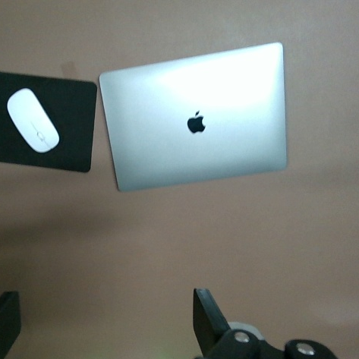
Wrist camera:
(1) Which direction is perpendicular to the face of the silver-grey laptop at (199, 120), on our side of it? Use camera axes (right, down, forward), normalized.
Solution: [0.12, 0.23, -0.97]
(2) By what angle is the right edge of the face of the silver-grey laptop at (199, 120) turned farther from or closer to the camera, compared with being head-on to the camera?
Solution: 10° farther from the camera
